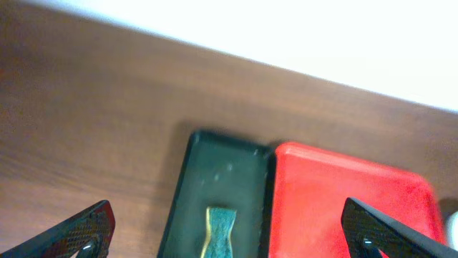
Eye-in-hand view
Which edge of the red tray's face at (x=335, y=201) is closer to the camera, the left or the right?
Left
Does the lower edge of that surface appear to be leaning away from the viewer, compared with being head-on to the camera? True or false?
False
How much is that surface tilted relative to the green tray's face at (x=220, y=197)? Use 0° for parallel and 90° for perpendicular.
1 deg
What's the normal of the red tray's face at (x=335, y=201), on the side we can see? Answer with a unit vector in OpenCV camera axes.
x=0.20, y=-0.43, z=-0.88
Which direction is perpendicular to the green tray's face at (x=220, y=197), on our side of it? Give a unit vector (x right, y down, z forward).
x=0.20, y=-0.42, z=-0.89
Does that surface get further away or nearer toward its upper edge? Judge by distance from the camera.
Further away
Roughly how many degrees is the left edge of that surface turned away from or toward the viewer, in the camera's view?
Toward by 10 deg
